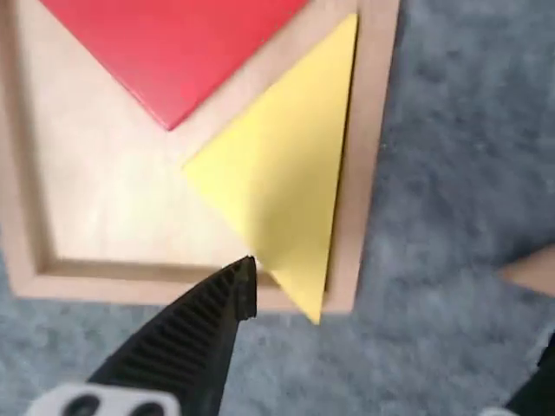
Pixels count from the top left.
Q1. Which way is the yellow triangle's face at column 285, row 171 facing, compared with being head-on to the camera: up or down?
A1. Down.

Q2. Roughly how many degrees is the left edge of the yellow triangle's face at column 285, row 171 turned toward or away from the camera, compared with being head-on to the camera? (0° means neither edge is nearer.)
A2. 5 degrees away.

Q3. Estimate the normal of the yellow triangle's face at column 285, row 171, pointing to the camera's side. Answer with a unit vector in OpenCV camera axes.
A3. (-0.11, 0.35, -0.93)

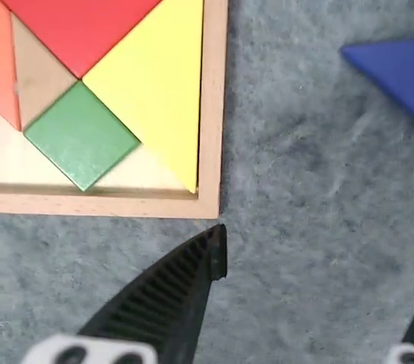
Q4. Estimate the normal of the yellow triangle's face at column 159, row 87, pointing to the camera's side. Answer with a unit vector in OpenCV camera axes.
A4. (-0.05, 0.28, -0.96)

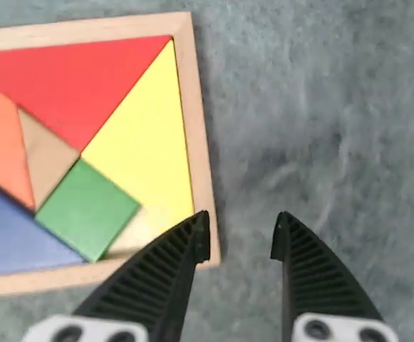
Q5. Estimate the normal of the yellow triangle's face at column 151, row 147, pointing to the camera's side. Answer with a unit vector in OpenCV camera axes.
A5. (-0.01, 0.05, -1.00)

